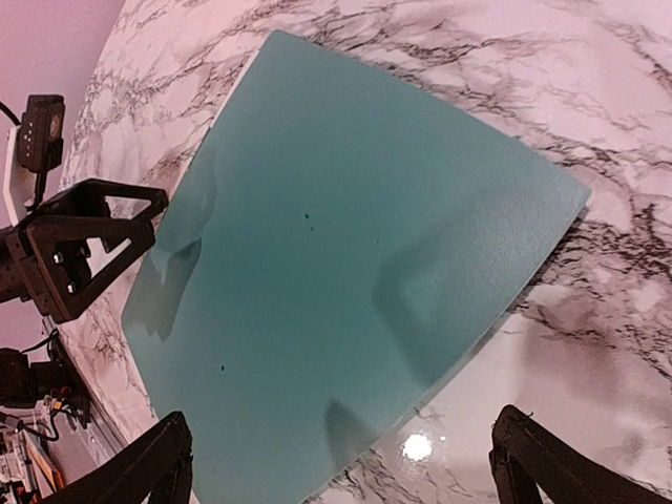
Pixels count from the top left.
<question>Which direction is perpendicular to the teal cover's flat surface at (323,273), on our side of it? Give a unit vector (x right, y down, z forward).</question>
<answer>(-0.54, -0.09, -0.84)</answer>
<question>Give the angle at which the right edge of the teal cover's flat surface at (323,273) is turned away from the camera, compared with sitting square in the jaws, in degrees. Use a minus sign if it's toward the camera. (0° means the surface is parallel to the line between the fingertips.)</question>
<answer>-32</answer>
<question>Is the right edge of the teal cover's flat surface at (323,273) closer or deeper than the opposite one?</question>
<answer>closer</answer>
